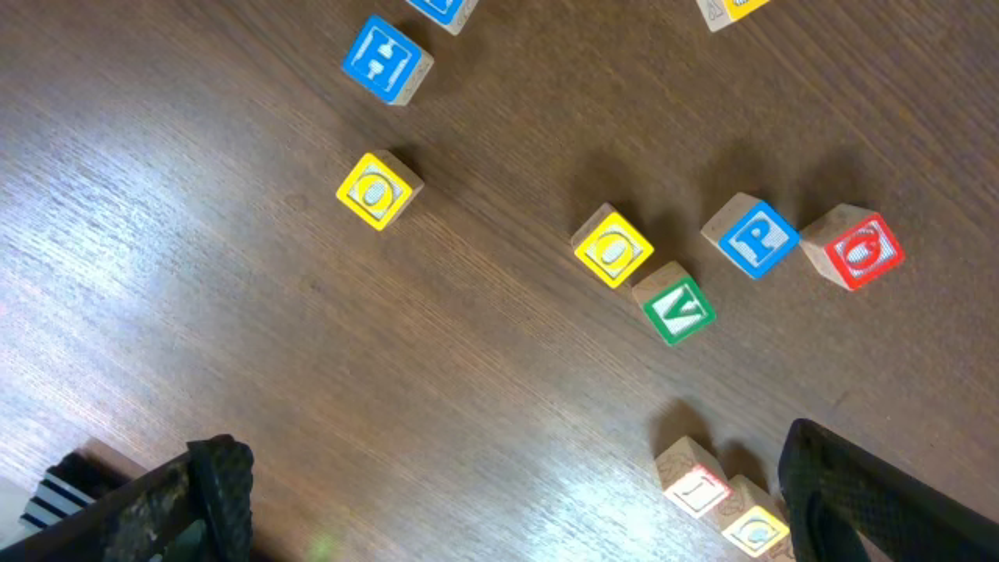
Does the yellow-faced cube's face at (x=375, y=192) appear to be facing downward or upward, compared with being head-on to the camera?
downward
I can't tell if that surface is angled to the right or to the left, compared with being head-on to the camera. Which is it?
to the left
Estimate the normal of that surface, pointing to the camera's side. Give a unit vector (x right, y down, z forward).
(-0.10, 0.30, -0.95)
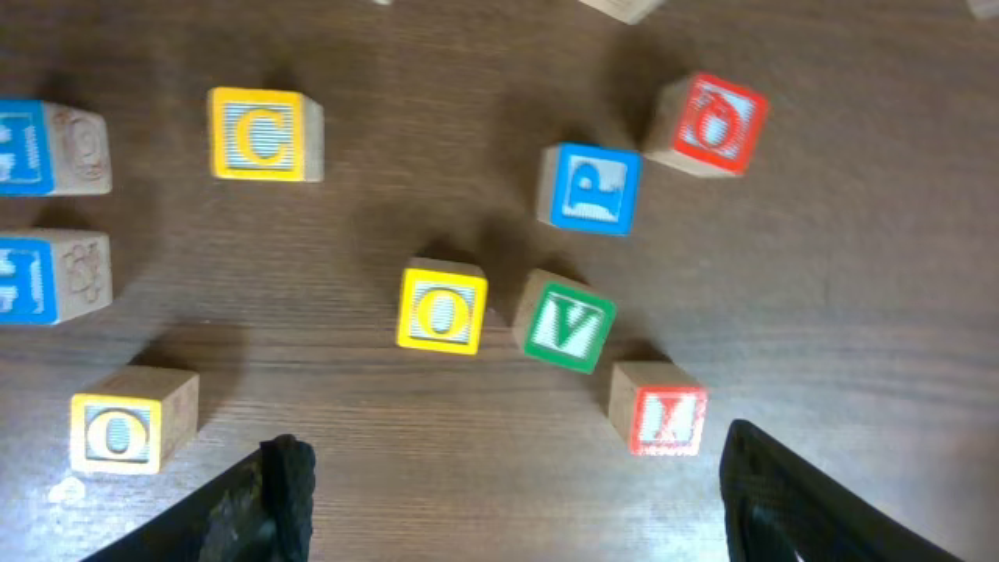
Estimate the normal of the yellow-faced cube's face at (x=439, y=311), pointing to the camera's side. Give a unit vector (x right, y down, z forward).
(0.10, 0.18, -0.98)
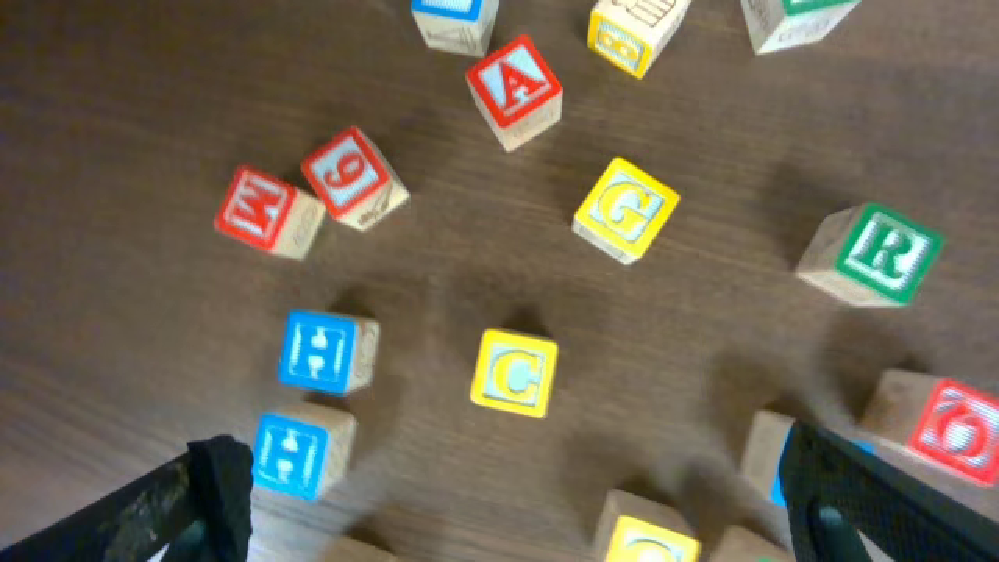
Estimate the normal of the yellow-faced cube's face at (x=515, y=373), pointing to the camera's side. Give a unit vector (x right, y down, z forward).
(-0.12, -0.05, -0.99)
